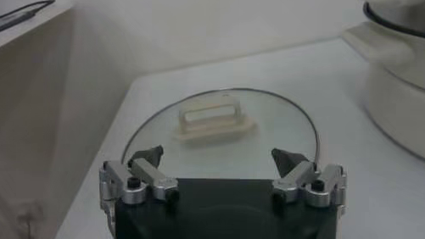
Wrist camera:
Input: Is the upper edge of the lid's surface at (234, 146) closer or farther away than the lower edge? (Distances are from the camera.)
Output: Farther away
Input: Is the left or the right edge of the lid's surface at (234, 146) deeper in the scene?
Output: Left
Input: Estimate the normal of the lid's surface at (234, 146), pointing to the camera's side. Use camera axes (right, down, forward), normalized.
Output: (-0.18, -0.77, -0.61)
